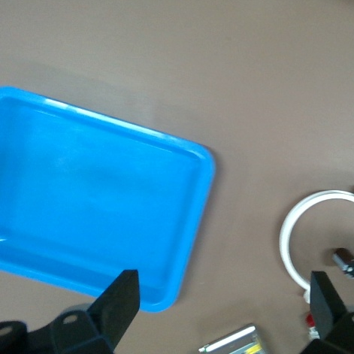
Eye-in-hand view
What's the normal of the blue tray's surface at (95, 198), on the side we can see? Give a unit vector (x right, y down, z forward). [-0.20, 0.12, -0.97]
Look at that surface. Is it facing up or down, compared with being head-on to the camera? Down
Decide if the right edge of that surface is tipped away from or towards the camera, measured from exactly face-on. Towards
